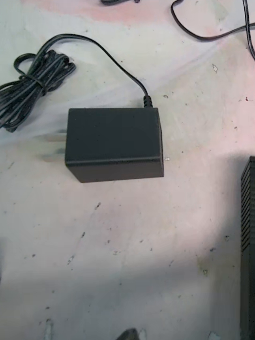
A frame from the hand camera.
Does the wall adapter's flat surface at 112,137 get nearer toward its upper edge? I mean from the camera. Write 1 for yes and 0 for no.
0
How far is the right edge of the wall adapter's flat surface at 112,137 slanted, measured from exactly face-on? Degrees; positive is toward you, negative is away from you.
15
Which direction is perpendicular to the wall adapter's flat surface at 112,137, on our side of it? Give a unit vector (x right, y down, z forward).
[-0.20, -0.40, -0.89]
